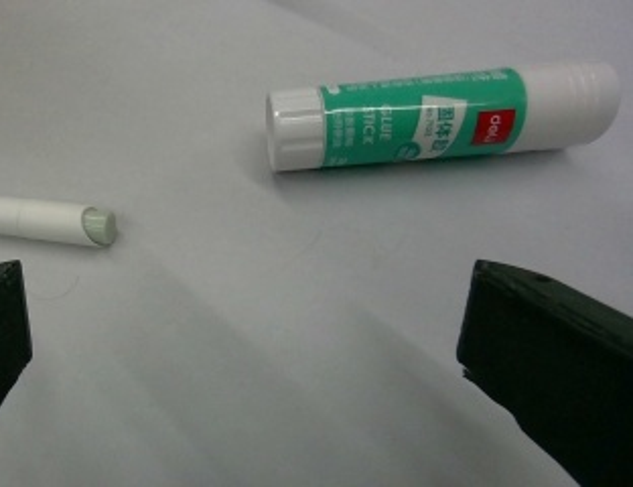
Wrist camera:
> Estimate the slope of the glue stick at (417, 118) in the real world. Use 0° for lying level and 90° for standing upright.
1°
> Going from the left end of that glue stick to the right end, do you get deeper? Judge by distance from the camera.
yes
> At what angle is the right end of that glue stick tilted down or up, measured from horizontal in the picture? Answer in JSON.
{"direction": "up", "degrees": 6}
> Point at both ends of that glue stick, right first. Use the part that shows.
(620, 97) and (268, 132)
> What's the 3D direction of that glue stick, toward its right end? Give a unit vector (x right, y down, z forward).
x=0.98, y=-0.08, z=0.18
